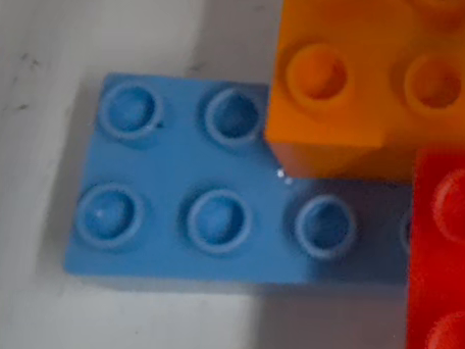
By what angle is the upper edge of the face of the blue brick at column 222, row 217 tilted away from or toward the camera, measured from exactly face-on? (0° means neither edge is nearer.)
away by 8°
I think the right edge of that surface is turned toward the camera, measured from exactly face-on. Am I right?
yes
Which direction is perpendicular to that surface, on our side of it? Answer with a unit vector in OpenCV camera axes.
x=-0.27, y=-0.19, z=-0.94
